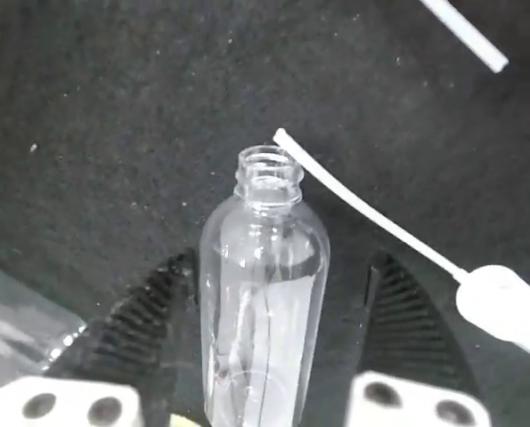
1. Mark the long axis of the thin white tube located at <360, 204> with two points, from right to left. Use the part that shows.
<461, 279> and <272, 137>
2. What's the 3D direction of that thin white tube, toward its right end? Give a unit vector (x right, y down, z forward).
(0.79, 0.55, 0.28)
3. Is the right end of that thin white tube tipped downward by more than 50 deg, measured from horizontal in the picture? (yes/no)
No.
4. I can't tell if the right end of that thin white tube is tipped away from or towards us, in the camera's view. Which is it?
Away from us.
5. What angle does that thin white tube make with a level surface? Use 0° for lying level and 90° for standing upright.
0 deg.
